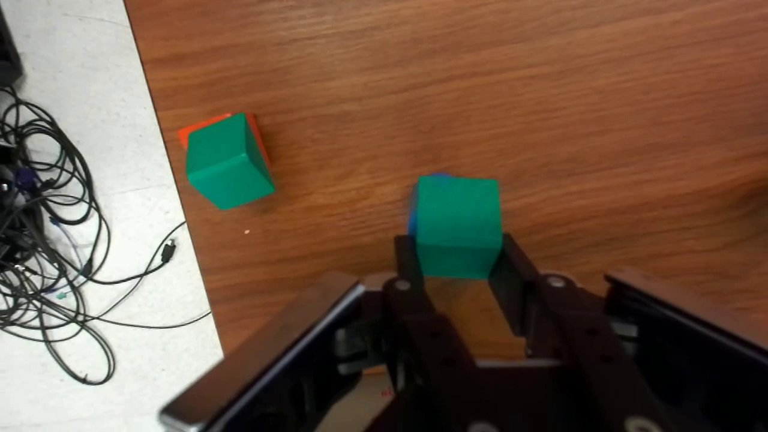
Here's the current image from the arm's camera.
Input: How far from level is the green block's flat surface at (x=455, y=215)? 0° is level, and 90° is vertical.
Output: 48 degrees.
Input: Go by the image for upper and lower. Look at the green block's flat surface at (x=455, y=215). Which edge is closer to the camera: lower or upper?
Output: Lower.
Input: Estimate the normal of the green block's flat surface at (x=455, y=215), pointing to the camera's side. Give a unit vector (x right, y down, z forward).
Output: [-0.06, -0.54, -0.84]
